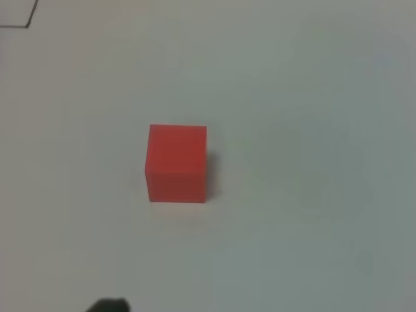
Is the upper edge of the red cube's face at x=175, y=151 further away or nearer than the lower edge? further away
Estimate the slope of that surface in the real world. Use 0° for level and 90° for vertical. 3°
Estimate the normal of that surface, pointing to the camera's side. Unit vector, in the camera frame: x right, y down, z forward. (0.05, -0.61, -0.79)
